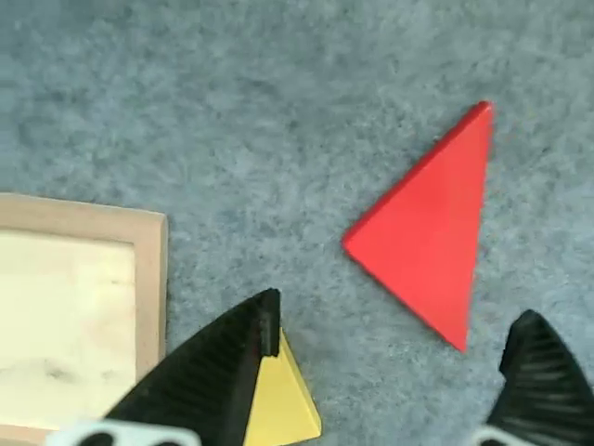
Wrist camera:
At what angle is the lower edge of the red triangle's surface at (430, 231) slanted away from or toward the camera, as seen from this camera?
Away from the camera by 23°

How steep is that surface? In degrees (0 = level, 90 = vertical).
3°

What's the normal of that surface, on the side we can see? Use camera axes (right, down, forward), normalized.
(0.01, 0.35, -0.94)

